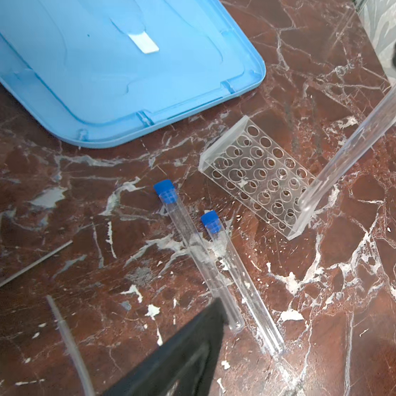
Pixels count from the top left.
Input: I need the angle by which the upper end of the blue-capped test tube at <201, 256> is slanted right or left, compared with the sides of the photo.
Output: left by 29 degrees
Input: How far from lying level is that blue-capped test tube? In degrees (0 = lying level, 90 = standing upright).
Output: 0 degrees
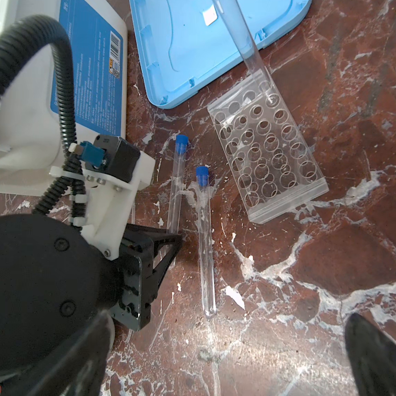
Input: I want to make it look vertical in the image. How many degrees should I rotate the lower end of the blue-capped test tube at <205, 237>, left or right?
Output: turn it left by 3 degrees
